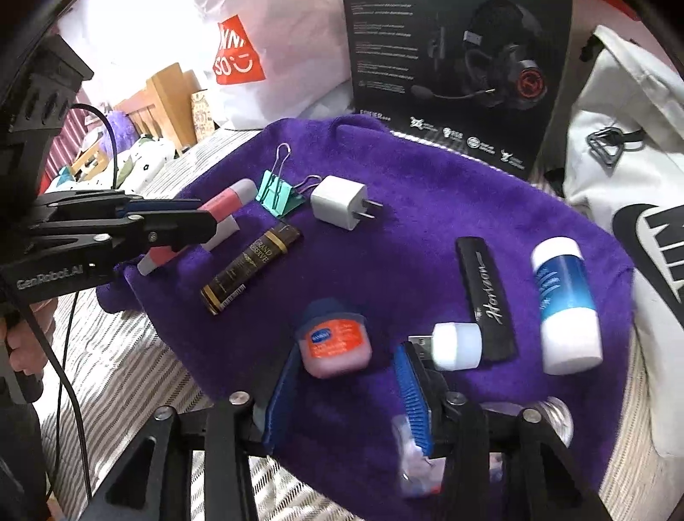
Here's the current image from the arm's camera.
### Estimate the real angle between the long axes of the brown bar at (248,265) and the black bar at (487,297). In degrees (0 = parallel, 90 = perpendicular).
44 deg

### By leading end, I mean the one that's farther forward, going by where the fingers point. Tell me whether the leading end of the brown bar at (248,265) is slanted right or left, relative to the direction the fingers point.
right

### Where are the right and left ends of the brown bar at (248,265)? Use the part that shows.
(293,225) and (205,306)

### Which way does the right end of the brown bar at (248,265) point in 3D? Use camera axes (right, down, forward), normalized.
[0.66, -0.66, 0.37]

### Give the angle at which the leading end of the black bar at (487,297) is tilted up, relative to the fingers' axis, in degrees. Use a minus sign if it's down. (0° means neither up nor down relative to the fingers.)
43

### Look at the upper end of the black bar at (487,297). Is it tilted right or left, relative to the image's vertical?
left

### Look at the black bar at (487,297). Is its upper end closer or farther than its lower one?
farther

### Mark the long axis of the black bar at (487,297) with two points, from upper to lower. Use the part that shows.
(464,235) and (504,361)

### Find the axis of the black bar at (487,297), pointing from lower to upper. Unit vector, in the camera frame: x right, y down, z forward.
[-0.04, -0.80, 0.60]

